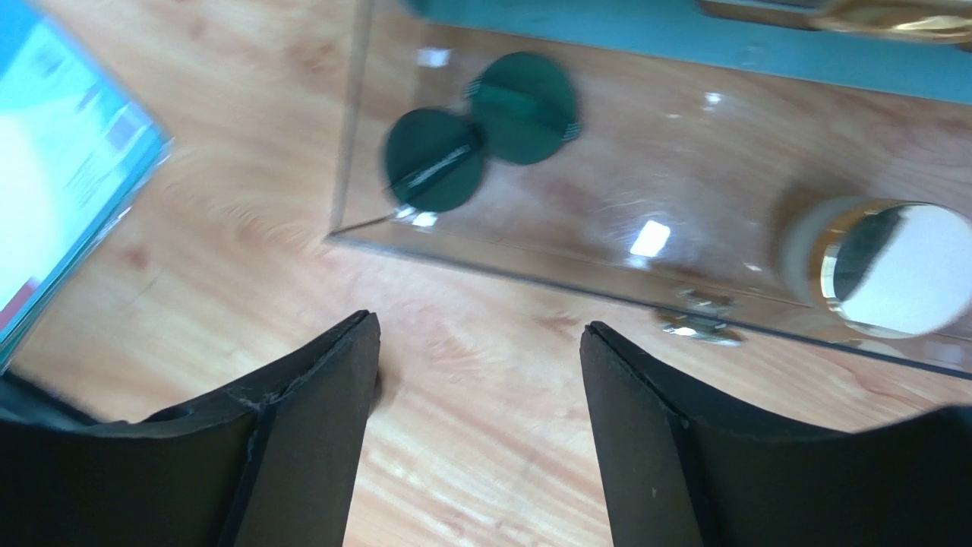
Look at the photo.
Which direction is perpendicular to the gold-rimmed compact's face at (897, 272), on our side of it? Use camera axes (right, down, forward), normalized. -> x=-0.15, y=0.16, z=-0.97
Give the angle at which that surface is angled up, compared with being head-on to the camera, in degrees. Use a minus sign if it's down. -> -11
